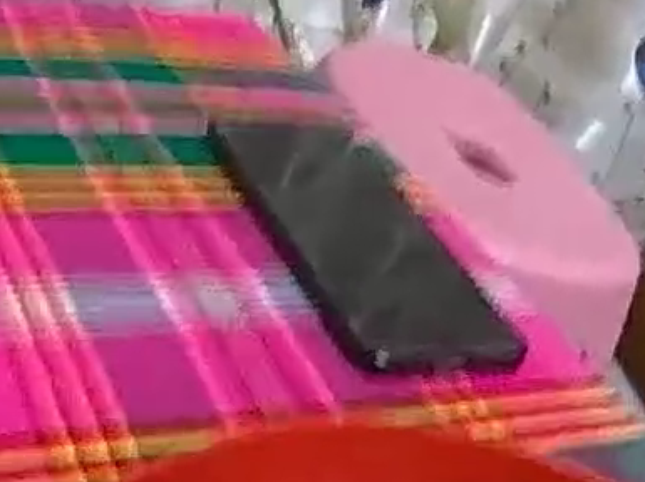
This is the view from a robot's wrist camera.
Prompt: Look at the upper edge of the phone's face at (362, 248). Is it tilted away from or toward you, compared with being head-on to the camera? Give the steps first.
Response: Normal (right, down, forward): (0.31, -0.81, -0.50)
Result: Away.

